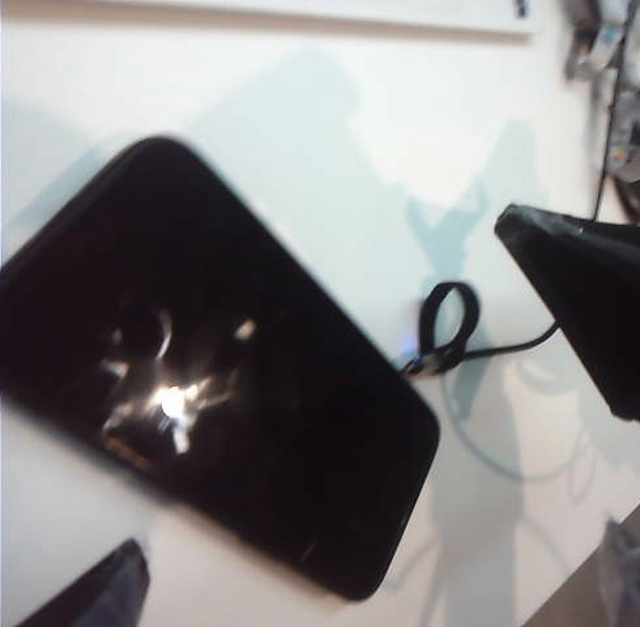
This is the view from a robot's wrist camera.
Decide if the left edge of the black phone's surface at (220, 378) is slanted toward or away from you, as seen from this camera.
Toward
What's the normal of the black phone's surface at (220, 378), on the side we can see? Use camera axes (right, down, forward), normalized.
[0.68, 0.01, -0.74]
